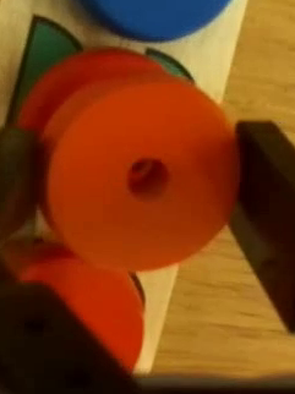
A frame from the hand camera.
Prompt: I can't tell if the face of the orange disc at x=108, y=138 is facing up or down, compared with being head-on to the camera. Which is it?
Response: Down.

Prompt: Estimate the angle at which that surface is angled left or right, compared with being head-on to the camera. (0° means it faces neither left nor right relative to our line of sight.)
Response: Right by 12°.

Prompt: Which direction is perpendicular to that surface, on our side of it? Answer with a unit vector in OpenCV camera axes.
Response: [0.24, 0.30, -0.93]

